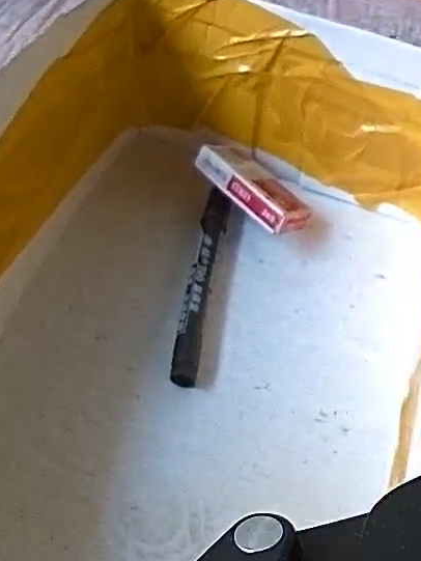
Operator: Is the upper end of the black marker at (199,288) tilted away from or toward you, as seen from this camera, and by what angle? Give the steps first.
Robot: Ends: upper (223,190); lower (181,386)
Axis, lower to upper (right, down, forward): (0.19, -0.78, 0.59)
Result: away by 36 deg
